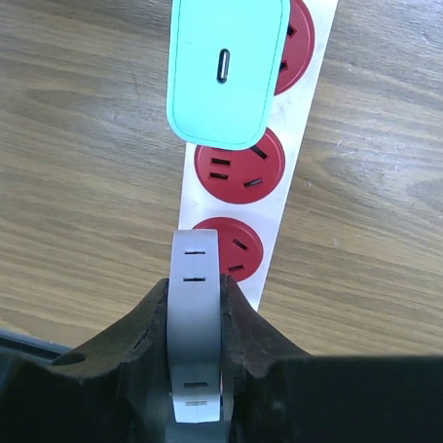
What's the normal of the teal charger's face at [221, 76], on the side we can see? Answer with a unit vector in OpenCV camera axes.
[-0.13, 0.49, -0.86]

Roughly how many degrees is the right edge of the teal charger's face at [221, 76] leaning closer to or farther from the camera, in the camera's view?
Closer by 7 degrees.

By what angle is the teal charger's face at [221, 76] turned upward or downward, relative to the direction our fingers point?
Up by 18 degrees.

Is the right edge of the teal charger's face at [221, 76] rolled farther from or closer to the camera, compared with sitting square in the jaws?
Closer.

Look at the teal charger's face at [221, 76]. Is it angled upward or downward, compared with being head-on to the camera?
Down.

